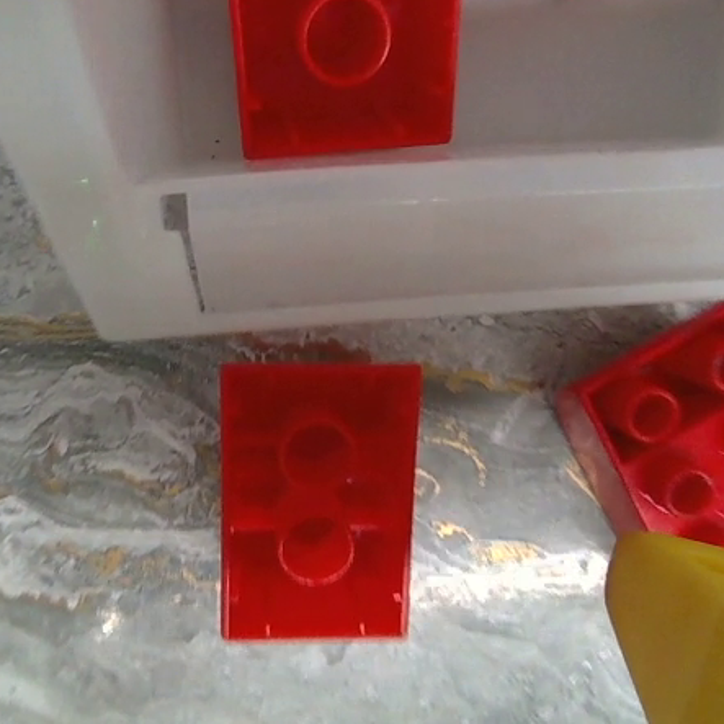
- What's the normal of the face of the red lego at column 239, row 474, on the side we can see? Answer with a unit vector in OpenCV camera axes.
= (0.11, 0.14, -0.98)
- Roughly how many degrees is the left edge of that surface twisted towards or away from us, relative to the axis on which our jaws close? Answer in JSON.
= {"direction": "none", "degrees": 0}
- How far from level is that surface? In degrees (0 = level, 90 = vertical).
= 5 degrees.
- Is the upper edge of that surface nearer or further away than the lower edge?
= Nearer.
